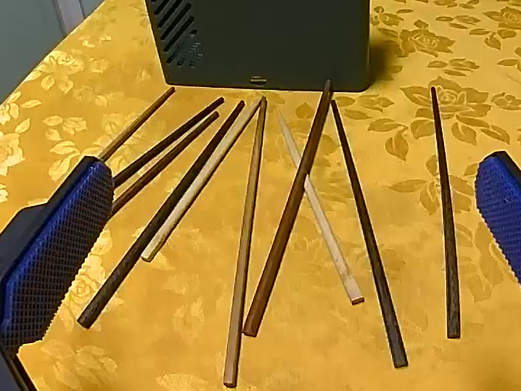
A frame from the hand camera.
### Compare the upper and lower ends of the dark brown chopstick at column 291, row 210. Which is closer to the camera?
lower

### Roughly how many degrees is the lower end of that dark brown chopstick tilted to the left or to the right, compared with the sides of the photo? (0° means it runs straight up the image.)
18 deg left

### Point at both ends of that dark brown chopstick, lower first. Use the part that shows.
column 248, row 335 and column 331, row 81

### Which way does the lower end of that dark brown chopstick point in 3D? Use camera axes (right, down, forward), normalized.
(-0.29, 0.74, -0.60)

